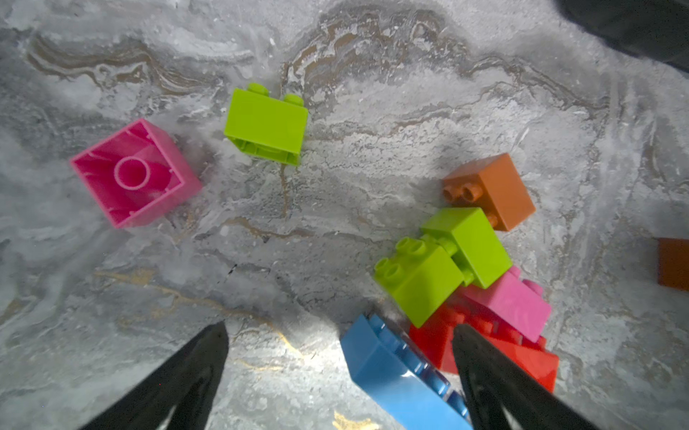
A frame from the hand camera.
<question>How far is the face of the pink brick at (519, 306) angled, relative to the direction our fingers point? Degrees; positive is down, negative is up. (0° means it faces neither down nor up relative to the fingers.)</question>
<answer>-28</answer>
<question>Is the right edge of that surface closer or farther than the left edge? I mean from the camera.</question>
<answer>farther</answer>
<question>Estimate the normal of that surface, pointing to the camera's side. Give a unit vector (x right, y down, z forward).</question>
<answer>(0.15, 0.02, -0.99)</answer>
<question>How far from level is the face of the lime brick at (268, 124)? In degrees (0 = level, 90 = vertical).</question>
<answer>0°</answer>
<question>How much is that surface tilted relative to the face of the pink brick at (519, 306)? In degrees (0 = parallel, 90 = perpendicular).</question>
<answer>1°</answer>
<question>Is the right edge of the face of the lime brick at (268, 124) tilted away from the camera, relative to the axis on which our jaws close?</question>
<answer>yes</answer>
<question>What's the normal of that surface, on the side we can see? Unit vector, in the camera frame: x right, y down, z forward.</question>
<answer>(0.18, 0.01, -0.98)</answer>
